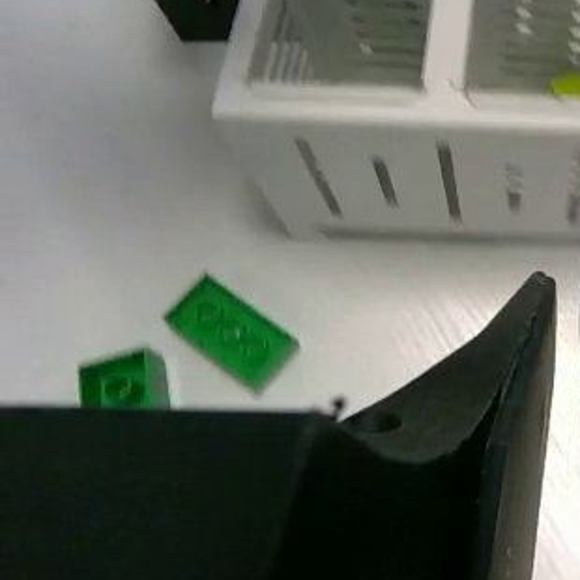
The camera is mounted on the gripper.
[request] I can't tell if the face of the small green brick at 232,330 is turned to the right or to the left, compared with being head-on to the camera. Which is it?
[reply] Left.
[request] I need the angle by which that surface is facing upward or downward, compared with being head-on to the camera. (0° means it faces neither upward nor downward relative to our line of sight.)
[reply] 17° up.
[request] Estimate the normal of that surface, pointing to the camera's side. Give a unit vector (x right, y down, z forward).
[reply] (-0.31, -0.32, -0.90)
